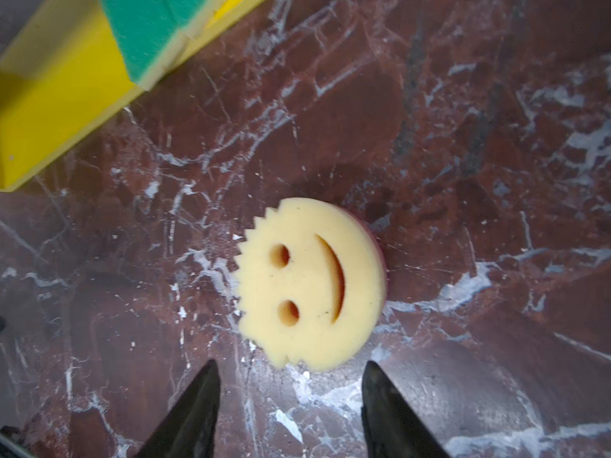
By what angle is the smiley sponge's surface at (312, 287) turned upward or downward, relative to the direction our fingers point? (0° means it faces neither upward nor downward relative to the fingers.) Up by 30 deg.
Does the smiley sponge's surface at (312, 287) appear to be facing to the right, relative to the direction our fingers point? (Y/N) N
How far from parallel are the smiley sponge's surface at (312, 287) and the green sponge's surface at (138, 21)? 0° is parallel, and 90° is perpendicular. 3 deg.
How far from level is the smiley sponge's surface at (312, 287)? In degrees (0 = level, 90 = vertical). 2 deg.
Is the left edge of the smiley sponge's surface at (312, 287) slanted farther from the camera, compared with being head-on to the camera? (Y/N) Y
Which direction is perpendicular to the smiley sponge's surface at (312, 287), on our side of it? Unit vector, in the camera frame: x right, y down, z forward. x=-0.40, y=-0.01, z=-0.92
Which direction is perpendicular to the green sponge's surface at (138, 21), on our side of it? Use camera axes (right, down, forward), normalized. x=-0.37, y=0.04, z=-0.93
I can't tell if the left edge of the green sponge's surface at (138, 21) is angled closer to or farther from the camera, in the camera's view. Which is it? Farther.
